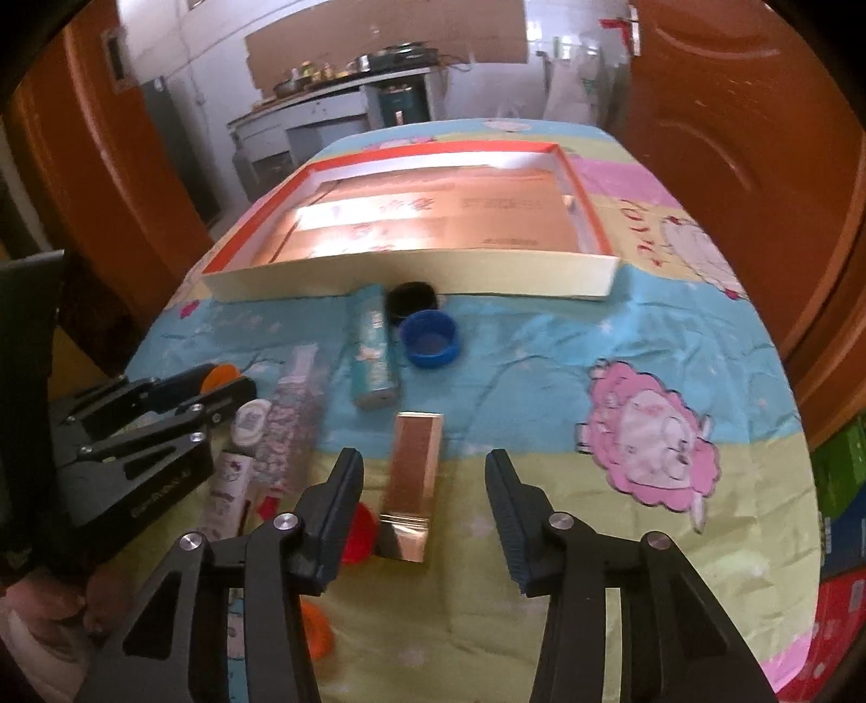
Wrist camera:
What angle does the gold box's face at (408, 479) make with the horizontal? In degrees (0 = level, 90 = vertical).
2 degrees
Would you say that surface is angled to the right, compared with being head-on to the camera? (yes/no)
No
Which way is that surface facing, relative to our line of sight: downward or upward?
Up
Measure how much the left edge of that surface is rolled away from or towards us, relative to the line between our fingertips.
Away by 6 degrees
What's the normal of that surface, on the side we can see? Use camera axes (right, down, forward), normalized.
(-0.08, -0.61, -0.78)
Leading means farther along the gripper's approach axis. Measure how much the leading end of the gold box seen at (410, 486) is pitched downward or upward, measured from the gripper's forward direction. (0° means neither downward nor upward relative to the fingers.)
Up by 42 degrees
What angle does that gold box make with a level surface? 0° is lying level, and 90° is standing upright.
1 degree
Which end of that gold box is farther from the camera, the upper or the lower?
Upper
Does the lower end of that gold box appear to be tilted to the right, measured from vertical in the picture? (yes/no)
No
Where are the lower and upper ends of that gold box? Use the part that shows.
(397, 560) and (422, 411)
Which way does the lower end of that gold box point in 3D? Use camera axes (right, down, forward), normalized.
(-0.13, 0.79, -0.60)
